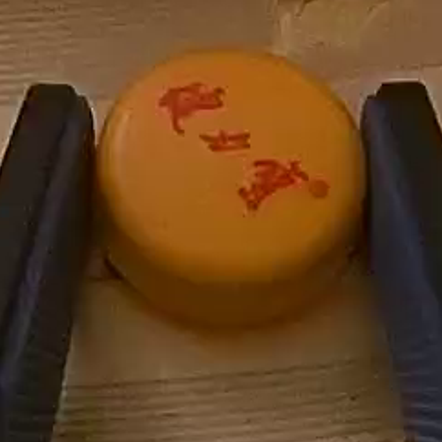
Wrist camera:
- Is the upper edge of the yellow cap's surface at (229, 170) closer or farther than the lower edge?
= Farther
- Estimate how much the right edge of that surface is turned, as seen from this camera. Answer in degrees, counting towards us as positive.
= -1
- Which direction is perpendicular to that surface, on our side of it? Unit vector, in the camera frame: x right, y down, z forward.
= [0.01, -0.27, -0.96]
